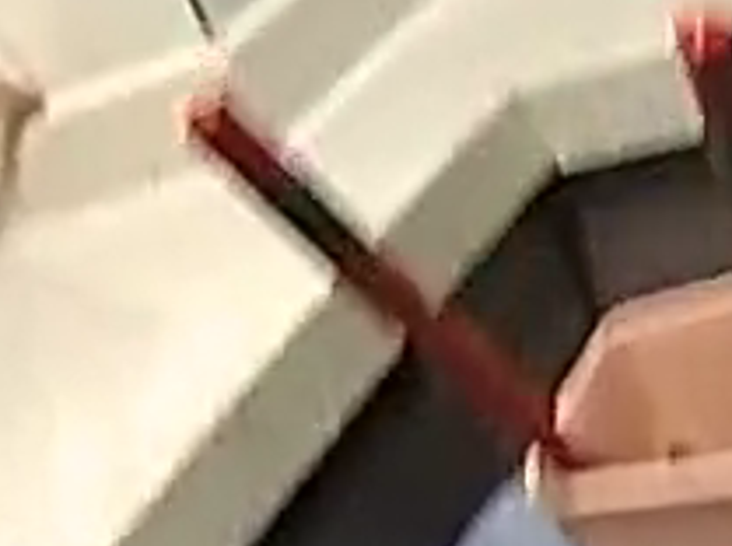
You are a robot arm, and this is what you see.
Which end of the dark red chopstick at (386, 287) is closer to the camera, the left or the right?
the left end
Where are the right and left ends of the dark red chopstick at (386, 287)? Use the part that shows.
(580, 467) and (195, 105)
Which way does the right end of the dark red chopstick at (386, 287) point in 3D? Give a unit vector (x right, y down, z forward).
(0.60, 0.55, 0.58)
